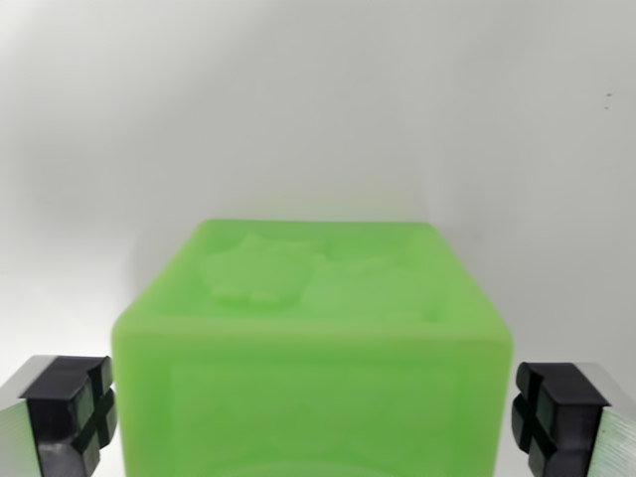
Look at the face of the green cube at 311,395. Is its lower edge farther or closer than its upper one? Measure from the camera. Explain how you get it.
Normal (right, down, forward): (0.01, 0.25, -0.97)
Result: Farther.

